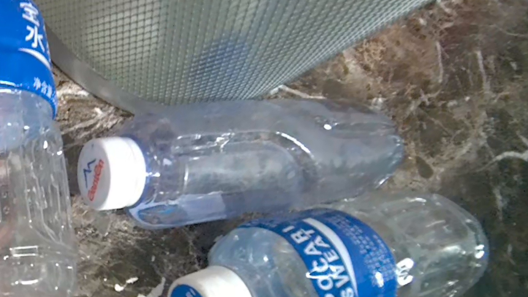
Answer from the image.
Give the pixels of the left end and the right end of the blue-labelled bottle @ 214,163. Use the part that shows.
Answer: 77,180 and 403,140
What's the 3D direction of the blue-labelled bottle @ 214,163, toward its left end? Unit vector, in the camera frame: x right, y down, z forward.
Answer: x=-0.70, y=0.06, z=-0.72
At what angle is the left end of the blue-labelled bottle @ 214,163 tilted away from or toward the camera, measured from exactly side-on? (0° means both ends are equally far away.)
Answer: 45° toward the camera.
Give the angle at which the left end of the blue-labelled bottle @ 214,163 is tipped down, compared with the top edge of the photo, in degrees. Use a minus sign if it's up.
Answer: 7
